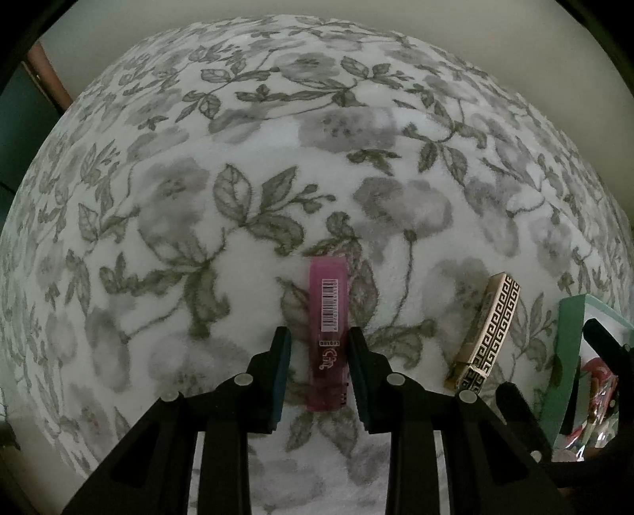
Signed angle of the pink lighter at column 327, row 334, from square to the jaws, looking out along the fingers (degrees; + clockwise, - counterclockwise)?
-1
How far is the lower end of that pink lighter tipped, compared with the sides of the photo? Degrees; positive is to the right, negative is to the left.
1
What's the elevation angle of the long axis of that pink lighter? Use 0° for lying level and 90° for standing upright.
2 degrees
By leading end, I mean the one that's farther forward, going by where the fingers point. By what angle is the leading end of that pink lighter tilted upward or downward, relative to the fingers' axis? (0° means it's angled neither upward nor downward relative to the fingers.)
64 degrees up
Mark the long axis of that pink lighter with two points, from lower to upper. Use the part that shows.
column 328, row 411 and column 326, row 256
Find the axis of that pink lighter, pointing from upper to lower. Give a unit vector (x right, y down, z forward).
(0.01, 0.97, -0.24)
